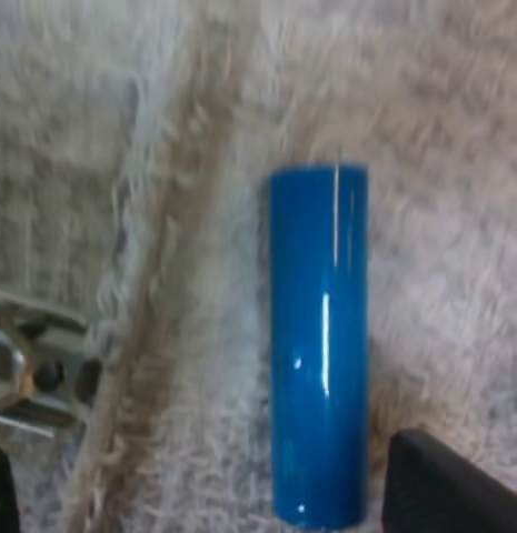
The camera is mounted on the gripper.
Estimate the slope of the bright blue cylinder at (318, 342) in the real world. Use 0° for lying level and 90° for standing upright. 0°
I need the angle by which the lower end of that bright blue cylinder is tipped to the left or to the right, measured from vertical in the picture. 0°
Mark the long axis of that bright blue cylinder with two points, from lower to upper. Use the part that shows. (319, 528) and (318, 165)
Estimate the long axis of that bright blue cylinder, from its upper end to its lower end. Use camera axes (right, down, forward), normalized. x=0.01, y=1.00, z=0.05
